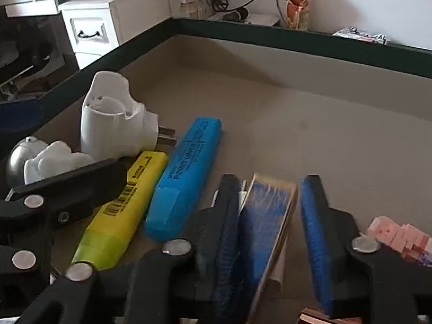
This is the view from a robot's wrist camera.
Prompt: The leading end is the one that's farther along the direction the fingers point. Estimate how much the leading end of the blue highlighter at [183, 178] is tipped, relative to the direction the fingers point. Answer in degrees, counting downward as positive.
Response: -19

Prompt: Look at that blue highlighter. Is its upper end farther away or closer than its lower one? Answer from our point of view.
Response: farther away

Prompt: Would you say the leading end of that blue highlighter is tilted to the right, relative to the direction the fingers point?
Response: yes

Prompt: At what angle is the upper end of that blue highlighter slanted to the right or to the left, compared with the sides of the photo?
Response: 25° to the right

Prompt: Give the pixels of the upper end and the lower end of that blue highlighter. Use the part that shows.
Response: [213, 116] and [155, 241]

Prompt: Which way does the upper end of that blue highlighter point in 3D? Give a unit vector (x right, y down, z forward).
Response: [0.27, -0.68, 0.68]

